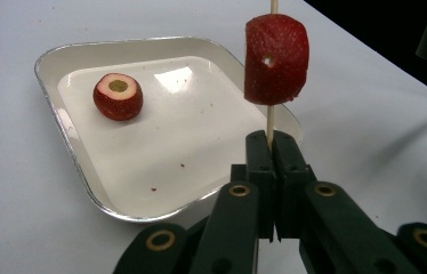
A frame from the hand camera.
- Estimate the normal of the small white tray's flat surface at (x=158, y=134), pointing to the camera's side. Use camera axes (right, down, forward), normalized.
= [0.22, -0.64, -0.73]
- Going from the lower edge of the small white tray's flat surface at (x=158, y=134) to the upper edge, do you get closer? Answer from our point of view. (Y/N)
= N
